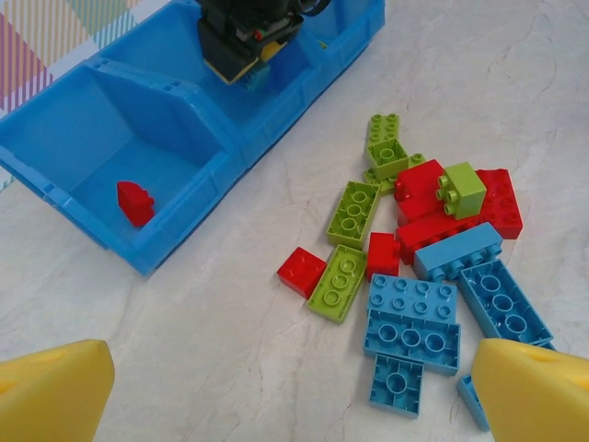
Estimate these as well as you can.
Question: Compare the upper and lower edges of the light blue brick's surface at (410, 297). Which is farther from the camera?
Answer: The upper edge

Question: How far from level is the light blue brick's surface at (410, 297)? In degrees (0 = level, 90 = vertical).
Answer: 1°

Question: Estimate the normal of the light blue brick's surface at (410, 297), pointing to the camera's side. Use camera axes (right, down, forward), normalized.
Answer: [-0.19, -0.58, -0.79]

